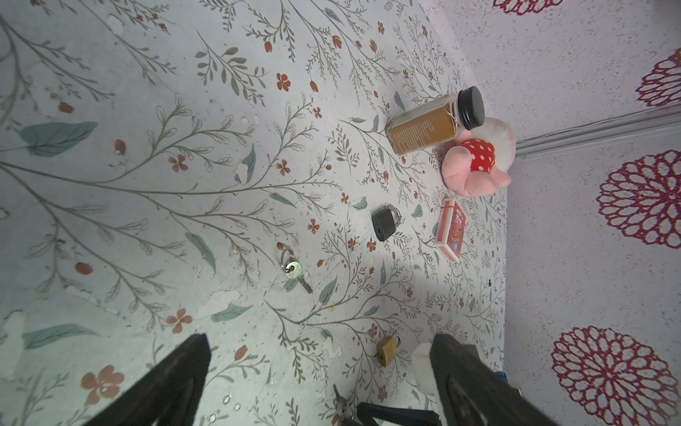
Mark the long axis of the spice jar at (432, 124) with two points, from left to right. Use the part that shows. (389, 142) and (483, 103)
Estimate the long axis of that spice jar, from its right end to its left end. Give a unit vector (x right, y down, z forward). [-0.71, 0.13, 0.69]
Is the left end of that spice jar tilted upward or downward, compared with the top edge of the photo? Down.
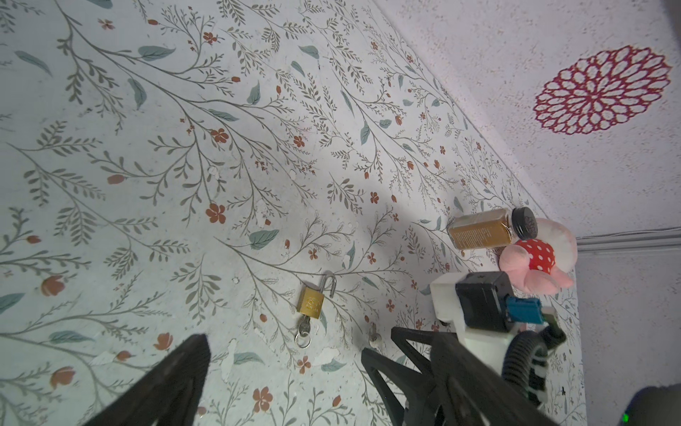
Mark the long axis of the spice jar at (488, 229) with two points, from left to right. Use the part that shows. (449, 235) and (536, 221)
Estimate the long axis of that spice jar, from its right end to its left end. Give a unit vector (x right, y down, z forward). [-0.61, 0.22, 0.76]
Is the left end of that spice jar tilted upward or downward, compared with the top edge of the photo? Down.
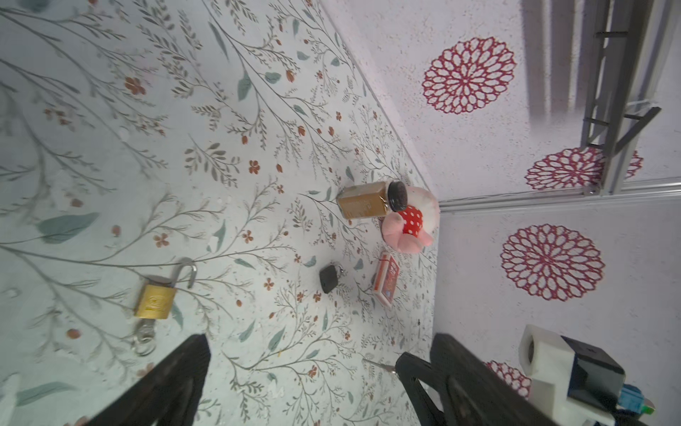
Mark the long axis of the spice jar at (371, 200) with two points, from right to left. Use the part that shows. (406, 193) and (338, 207)
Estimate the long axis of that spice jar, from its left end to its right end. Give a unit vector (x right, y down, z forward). [0.82, -0.15, -0.56]
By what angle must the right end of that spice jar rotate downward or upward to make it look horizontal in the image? Turn it 12° down.
